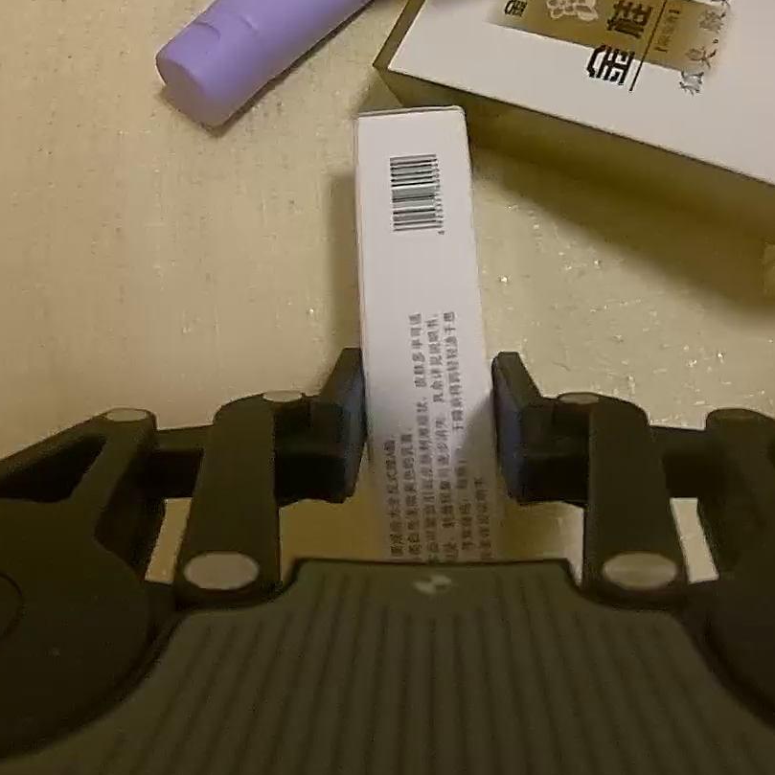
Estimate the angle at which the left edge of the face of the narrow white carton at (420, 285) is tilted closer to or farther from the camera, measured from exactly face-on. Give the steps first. Normal (right, down, forward): x=-0.09, y=-0.11, z=-0.99
Result: Farther from the camera by 3 deg
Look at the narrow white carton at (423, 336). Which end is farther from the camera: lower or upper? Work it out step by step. Ends: lower (439, 561); upper (409, 108)
Axis, upper to lower (right, down, forward): x=0.05, y=0.99, z=-0.10
Result: The upper end
